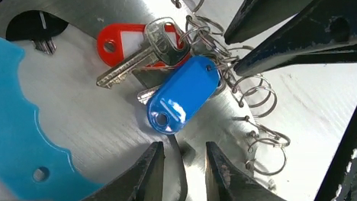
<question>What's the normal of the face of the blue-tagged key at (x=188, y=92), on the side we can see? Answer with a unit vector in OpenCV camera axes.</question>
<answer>x=0.42, y=-0.13, z=-0.90</answer>
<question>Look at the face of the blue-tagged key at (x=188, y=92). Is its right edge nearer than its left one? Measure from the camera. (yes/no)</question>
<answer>No.</answer>
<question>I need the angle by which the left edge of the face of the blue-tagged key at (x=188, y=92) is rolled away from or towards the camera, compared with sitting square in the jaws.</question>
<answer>26 degrees towards.</answer>
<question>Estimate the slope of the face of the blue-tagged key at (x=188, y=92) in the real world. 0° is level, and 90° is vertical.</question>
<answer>2 degrees.</answer>
